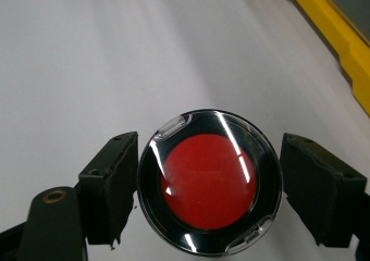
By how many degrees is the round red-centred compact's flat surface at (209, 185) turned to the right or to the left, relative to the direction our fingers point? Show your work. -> Normal (right, down, forward): [-0.06, -0.28, -0.96]
Fingers: [0.00, -0.31, 0.95]
Result: Left by 5 degrees.
